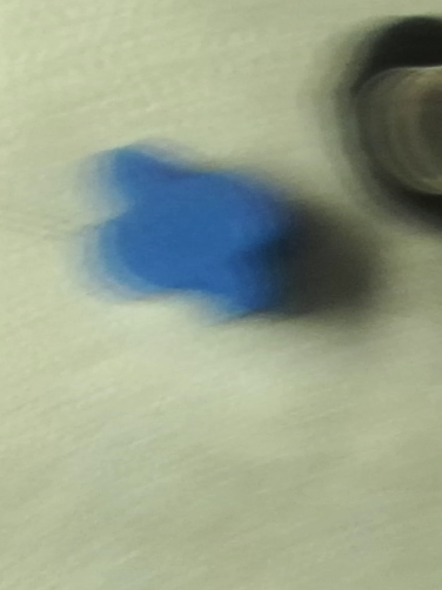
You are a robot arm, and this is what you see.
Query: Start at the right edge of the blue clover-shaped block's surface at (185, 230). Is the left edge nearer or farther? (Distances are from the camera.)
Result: farther
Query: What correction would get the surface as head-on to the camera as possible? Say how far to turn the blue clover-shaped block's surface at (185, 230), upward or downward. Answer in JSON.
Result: {"turn": "down", "degrees": 3}
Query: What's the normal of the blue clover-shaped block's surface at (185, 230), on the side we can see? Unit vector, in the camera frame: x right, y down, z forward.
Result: [-0.26, -0.01, -0.97]
